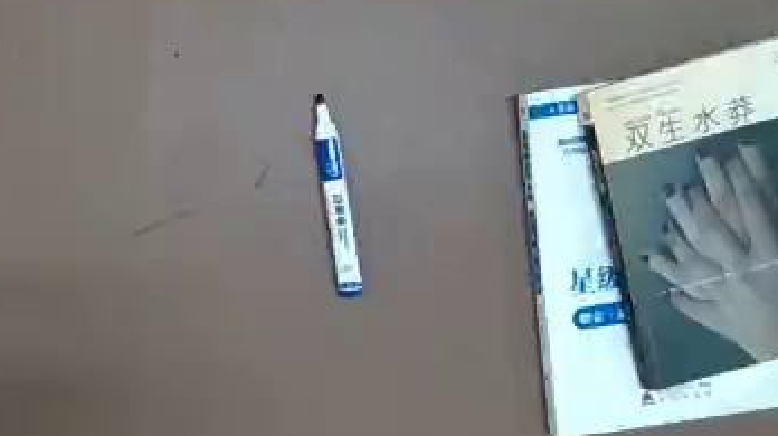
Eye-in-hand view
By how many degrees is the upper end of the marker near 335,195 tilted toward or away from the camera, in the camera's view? Toward by 3 degrees.
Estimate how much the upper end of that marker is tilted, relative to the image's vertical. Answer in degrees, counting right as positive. -10
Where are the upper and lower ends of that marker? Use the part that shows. 318,94 and 352,296
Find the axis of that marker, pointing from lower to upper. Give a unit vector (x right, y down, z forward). [-0.16, -0.98, -0.09]
